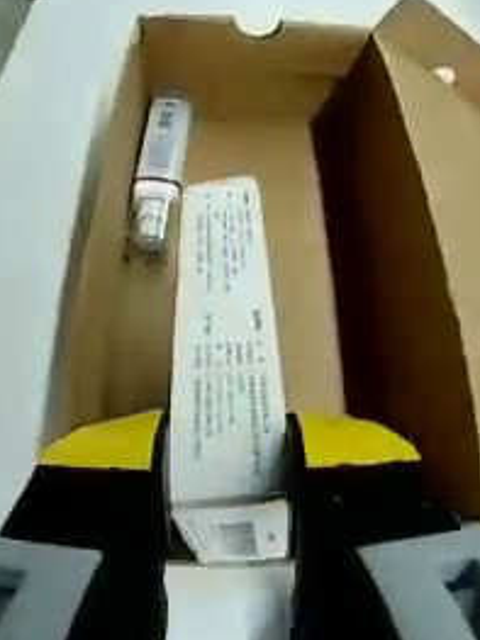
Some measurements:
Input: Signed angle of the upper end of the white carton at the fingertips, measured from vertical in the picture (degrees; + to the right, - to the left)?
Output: 1
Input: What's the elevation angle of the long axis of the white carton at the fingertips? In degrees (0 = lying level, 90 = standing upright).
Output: 12°
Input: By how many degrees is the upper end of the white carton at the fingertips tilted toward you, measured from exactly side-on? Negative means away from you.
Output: -34
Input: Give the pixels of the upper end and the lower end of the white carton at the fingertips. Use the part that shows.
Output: (228, 178) and (224, 561)
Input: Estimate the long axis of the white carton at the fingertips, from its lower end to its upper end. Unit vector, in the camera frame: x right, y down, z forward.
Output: [-0.01, -0.82, 0.57]
